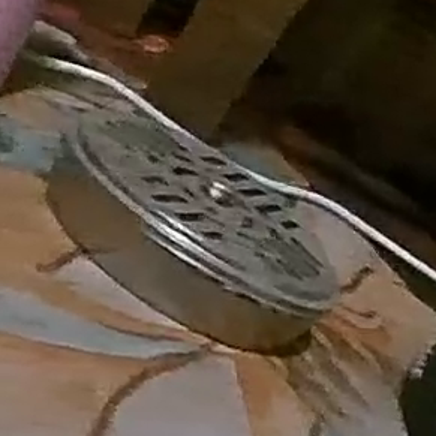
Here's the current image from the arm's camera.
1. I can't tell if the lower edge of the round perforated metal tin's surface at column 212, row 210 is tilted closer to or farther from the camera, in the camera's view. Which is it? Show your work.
Normal (right, down, forward): [0.55, -0.76, -0.35]
Result: closer to the camera
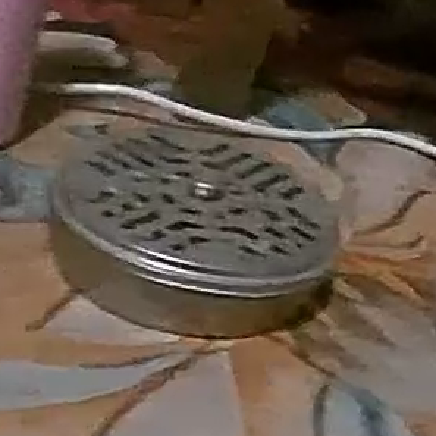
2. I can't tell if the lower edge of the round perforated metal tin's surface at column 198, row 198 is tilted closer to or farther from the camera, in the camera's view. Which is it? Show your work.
Normal (right, down, forward): [0.26, -0.82, -0.51]
Result: closer to the camera
